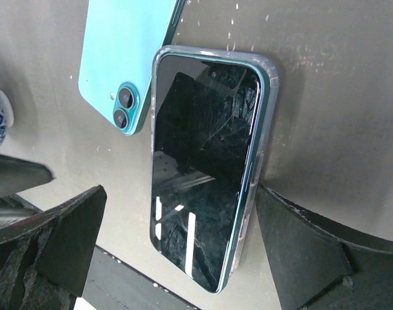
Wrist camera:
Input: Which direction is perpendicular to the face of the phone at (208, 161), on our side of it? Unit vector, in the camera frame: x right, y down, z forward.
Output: x=-0.59, y=0.26, z=-0.76
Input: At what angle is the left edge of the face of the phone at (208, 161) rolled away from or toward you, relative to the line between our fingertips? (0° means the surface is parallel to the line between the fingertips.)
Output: away from me by 39°
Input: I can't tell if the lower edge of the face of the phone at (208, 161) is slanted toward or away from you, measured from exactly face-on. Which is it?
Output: away from me
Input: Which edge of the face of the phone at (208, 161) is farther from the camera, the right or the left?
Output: the left edge
